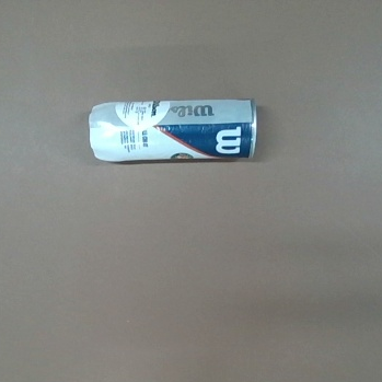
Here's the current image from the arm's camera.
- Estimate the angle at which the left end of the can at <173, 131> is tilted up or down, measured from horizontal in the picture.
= up by 1 degree
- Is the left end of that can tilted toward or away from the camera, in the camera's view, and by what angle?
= away by 4 degrees
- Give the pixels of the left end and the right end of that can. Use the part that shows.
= <89, 130> and <256, 132>
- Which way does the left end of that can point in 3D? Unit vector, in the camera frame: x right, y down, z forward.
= (-1.00, -0.02, 0.03)
